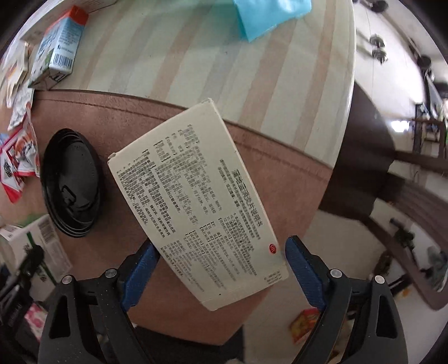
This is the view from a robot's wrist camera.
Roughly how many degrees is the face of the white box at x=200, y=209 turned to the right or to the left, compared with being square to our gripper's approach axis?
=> 6° to the right
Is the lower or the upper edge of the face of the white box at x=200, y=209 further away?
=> the lower edge
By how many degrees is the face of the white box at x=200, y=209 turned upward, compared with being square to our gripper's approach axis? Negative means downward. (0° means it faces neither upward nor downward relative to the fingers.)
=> 0
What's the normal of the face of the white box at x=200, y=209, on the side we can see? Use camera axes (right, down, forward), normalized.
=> [0.12, 0.21, -0.97]
